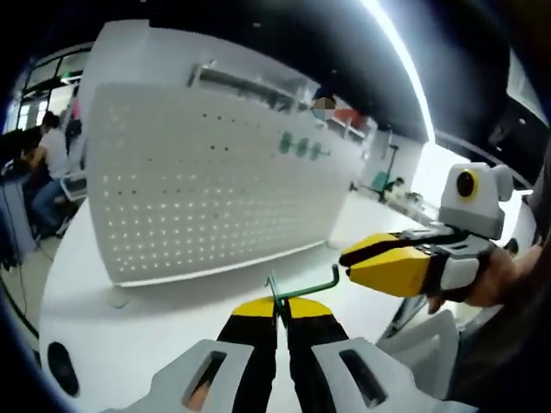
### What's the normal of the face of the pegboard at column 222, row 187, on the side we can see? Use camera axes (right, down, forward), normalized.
(0.59, 0.42, -0.69)

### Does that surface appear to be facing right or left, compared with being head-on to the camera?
Right.

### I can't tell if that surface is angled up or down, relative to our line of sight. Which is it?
Down.

